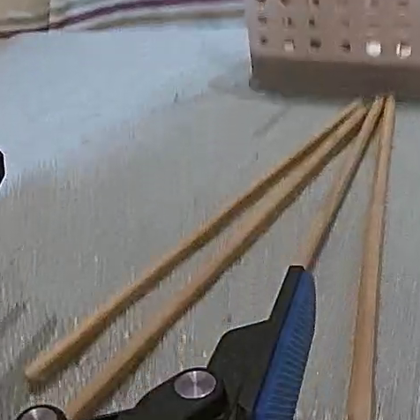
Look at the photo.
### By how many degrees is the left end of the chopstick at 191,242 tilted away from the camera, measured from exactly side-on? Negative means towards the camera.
-35

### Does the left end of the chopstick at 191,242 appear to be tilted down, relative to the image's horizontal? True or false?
true

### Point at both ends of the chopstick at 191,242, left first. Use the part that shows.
29,383 and 361,105

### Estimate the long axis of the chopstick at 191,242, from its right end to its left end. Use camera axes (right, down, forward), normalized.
x=-0.66, y=0.52, z=-0.54

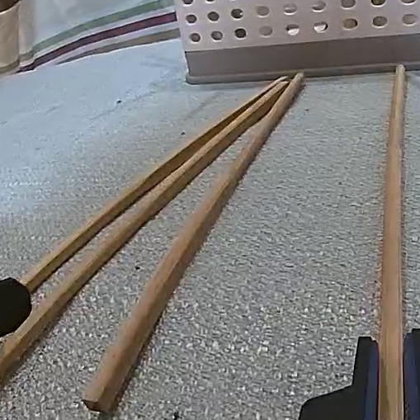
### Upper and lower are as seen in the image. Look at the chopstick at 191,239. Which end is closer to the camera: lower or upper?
lower

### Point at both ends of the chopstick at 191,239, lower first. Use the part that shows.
93,410 and 304,76

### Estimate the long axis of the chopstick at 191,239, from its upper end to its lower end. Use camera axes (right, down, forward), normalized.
x=-0.38, y=0.56, z=-0.73

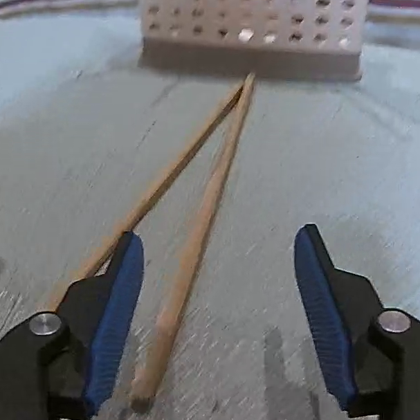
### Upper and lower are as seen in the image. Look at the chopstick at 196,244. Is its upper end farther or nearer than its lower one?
farther

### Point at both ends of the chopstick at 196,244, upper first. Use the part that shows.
253,74 and 138,411

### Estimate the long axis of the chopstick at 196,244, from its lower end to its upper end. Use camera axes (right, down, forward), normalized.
x=0.21, y=-0.65, z=0.73

